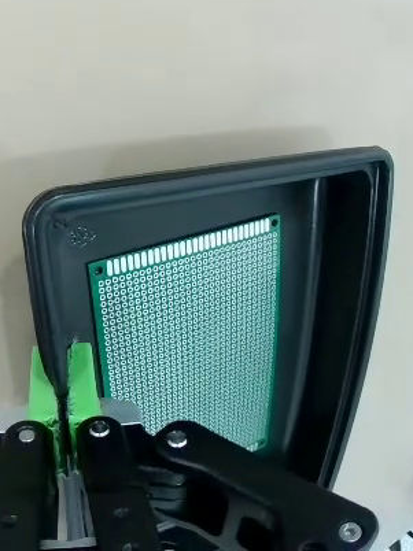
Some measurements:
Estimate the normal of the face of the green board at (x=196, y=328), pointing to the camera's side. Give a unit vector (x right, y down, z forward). (0.53, 0.35, -0.78)
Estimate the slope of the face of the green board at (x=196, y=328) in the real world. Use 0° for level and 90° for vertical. 2°.
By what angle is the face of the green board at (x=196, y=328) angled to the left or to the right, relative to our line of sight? To the right by 34°.
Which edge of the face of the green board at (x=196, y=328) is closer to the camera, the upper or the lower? The upper edge.
